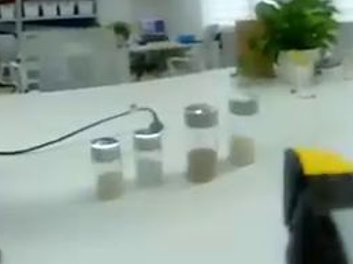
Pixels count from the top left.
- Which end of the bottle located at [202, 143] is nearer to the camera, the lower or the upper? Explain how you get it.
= Ends: upper [201, 104]; lower [202, 182]
Axis, lower to upper (right, down, forward): (-0.05, -0.93, -0.37)
Result: The upper end.
